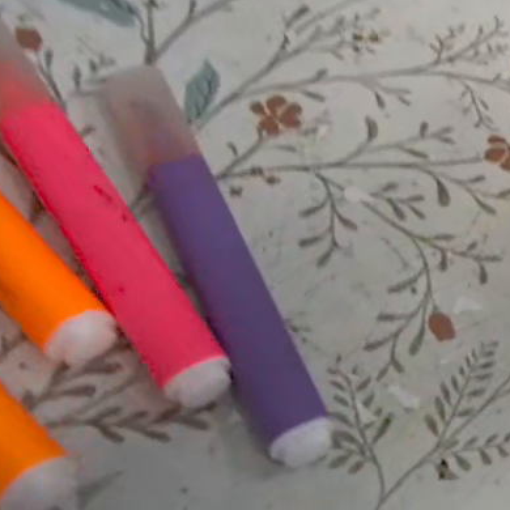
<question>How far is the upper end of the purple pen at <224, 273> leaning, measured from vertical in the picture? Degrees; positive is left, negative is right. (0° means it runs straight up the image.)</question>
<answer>26</answer>
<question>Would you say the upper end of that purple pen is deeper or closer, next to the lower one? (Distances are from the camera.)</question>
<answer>Deeper</answer>
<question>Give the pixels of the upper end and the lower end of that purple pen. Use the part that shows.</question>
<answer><126, 71> and <314, 460></answer>
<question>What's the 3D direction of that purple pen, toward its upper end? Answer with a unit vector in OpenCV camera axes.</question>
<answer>(-0.34, -0.76, 0.55)</answer>
